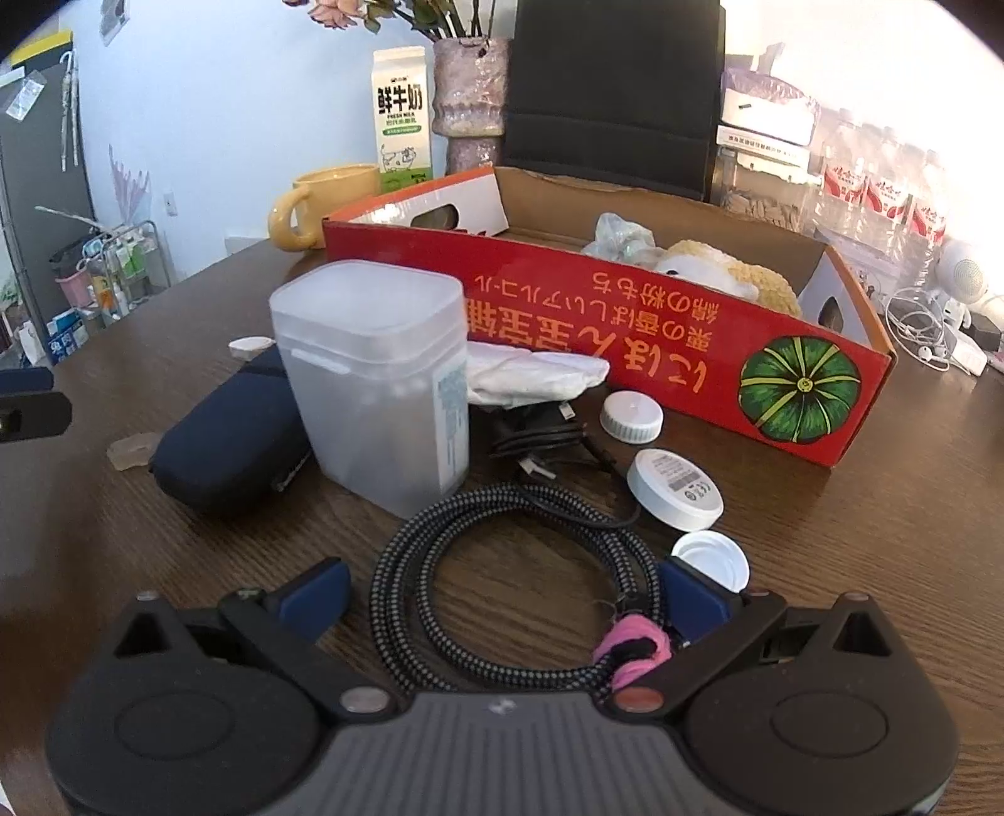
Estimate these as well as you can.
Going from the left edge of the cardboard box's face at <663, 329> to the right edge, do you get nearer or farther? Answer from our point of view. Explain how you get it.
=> Normal (right, down, forward): x=-0.46, y=0.57, z=-0.68
Result: nearer
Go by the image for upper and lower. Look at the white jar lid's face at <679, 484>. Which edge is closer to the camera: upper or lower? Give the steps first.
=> Normal (right, down, forward): x=0.19, y=-0.78, z=-0.60
Result: lower
